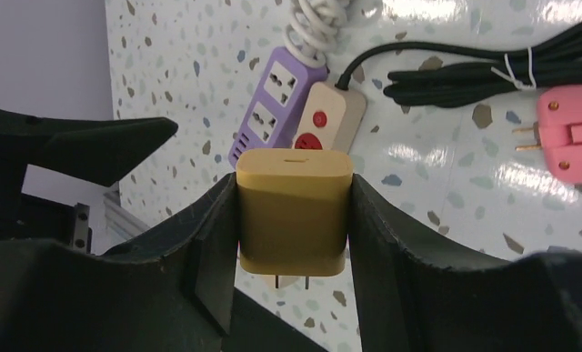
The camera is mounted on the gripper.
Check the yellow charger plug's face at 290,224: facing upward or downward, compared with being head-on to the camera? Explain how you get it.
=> Normal (right, down, forward): x=-0.06, y=0.35, z=-0.93
Result: Down.
